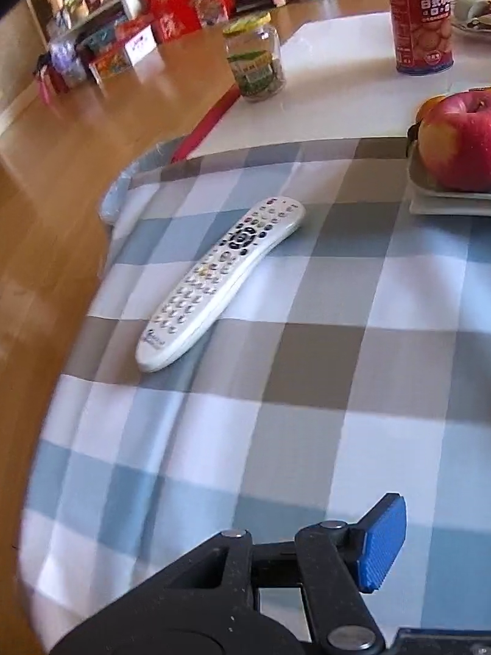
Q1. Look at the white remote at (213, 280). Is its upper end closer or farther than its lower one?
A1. farther

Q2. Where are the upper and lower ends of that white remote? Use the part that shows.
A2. (294, 196) and (142, 372)

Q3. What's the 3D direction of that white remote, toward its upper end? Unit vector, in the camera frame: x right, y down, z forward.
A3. (0.62, -0.75, 0.23)

